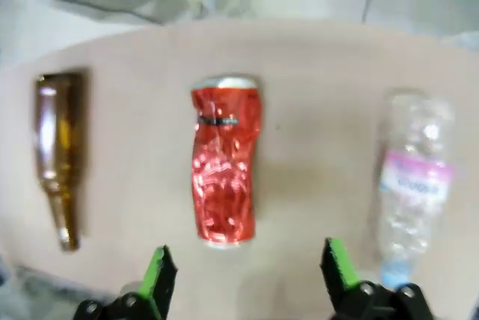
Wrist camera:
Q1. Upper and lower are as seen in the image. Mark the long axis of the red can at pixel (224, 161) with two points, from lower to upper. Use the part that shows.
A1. (224, 247) and (226, 76)

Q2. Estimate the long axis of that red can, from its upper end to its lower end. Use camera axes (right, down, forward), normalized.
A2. [-0.02, 0.99, 0.17]

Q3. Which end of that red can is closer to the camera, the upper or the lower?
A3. Upper.

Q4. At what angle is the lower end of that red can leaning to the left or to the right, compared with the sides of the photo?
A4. Left by 1 degree.

